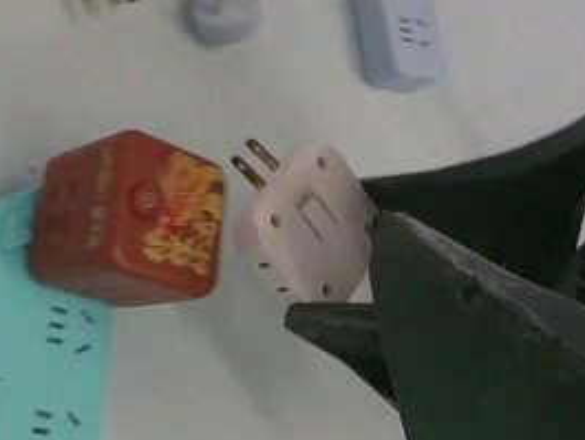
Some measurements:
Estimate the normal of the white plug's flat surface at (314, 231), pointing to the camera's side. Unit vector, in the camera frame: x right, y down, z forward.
x=0.66, y=-0.21, z=-0.72
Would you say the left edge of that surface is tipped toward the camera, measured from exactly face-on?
Yes
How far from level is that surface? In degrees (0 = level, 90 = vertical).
5 degrees
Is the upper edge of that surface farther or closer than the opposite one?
Farther
